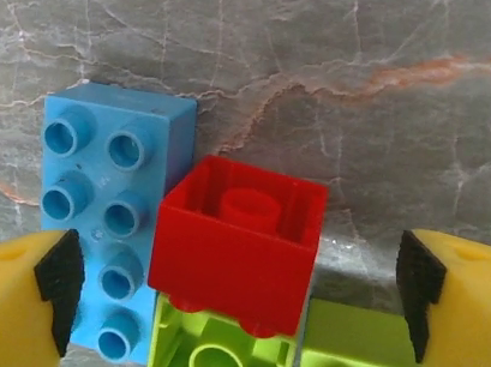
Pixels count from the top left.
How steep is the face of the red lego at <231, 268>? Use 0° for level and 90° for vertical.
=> 2 degrees
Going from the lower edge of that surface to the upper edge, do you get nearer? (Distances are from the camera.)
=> yep
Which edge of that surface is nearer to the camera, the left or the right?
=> right
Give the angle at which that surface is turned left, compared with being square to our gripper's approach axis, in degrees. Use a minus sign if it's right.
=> 17
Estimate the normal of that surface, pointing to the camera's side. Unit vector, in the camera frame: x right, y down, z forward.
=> x=-0.26, y=0.34, z=-0.90
